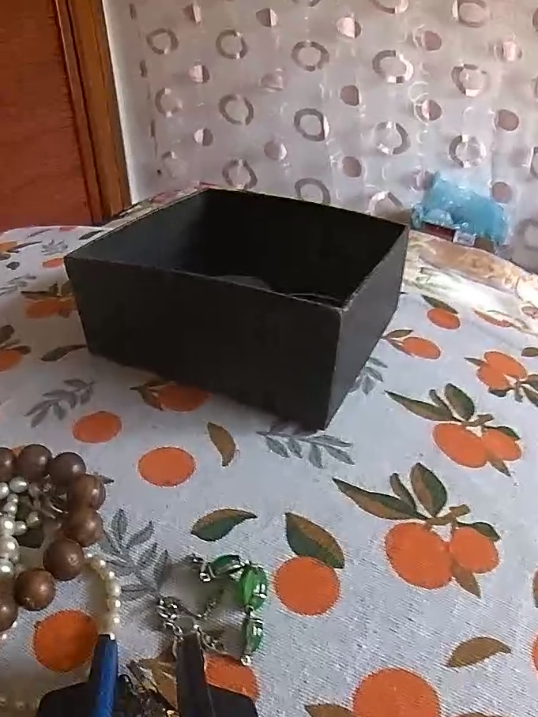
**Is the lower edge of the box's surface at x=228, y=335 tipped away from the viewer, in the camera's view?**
Yes.

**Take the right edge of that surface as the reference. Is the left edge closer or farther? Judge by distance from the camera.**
Farther.

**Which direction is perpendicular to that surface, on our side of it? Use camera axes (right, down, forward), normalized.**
x=-0.43, y=0.49, z=-0.75

